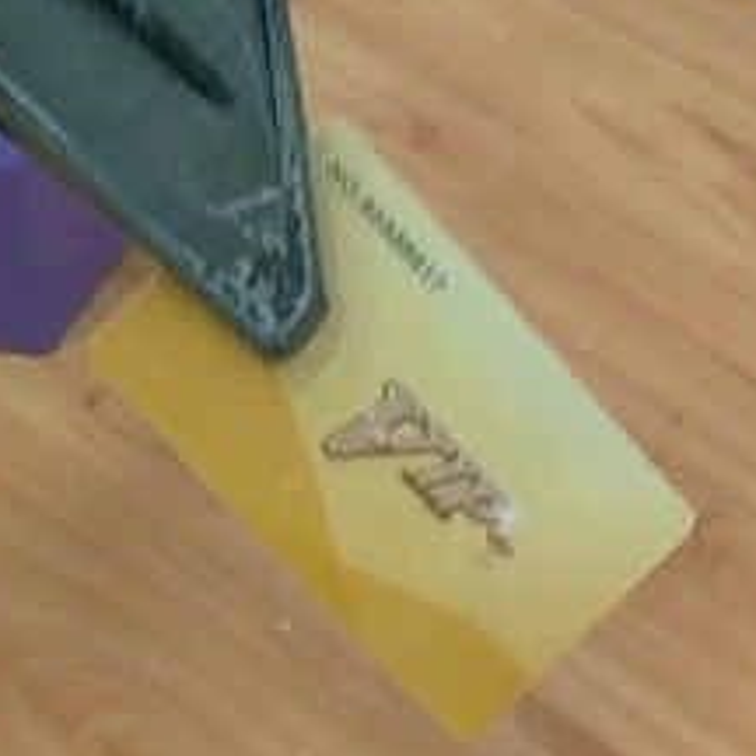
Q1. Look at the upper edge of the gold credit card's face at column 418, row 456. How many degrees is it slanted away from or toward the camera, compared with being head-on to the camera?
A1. Away by 2 degrees

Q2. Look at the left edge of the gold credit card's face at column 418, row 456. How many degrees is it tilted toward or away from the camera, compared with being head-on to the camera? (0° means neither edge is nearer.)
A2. Toward by 2 degrees

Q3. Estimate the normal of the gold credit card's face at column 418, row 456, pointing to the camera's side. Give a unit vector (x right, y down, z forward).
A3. x=0.01, y=-0.09, z=-1.00

